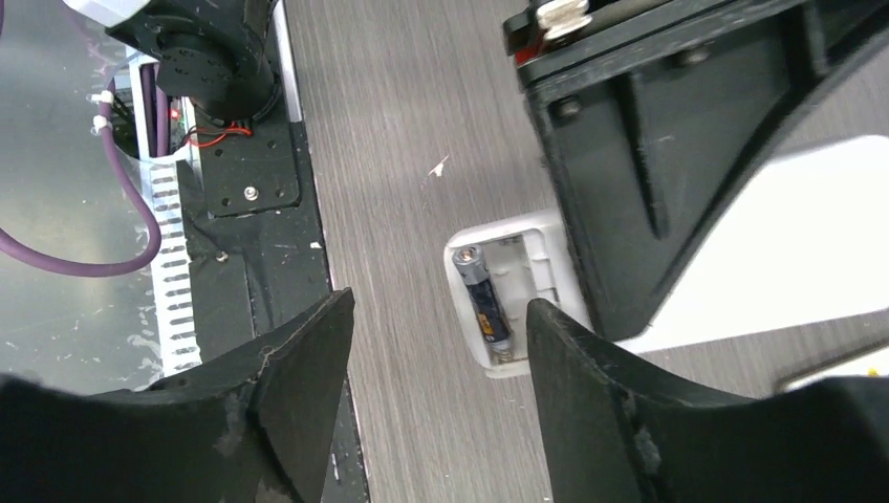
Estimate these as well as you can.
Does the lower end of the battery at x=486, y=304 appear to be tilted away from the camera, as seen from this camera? Yep
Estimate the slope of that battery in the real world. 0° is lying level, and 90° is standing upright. 33 degrees
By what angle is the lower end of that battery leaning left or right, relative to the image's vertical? 20 degrees right
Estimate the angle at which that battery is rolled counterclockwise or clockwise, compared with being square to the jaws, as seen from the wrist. 20 degrees counterclockwise
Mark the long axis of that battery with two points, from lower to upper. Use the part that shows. x=507, y=362 and x=466, y=247
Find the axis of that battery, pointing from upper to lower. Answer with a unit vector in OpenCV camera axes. x=0.32, y=0.83, z=0.45
